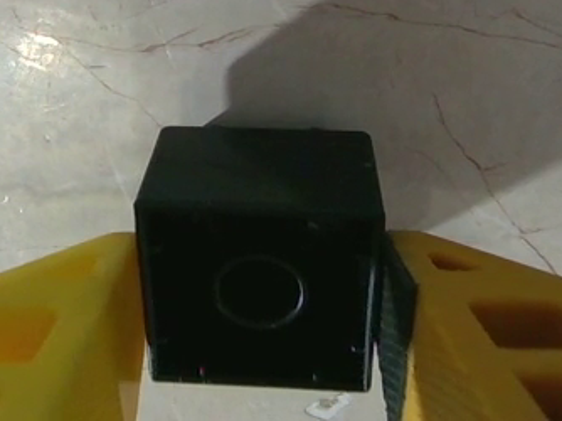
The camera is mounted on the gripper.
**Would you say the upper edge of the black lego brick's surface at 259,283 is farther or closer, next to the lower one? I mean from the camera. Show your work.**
Normal (right, down, forward): (-0.04, 0.54, -0.84)
Result: Closer

